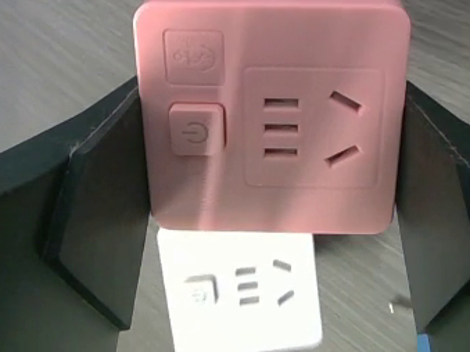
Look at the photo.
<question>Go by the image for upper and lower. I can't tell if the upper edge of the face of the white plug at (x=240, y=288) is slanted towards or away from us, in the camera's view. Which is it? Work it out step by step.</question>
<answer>Normal (right, down, forward): x=-0.05, y=0.41, z=-0.91
Result: Towards.</answer>
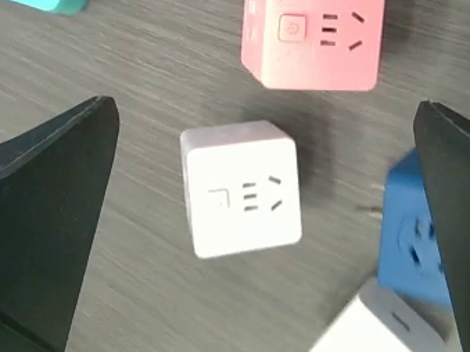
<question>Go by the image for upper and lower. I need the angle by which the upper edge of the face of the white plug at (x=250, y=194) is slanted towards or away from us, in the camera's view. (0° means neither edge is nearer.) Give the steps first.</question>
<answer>Normal (right, down, forward): x=0.15, y=0.25, z=-0.96
Result: 17° towards.</answer>
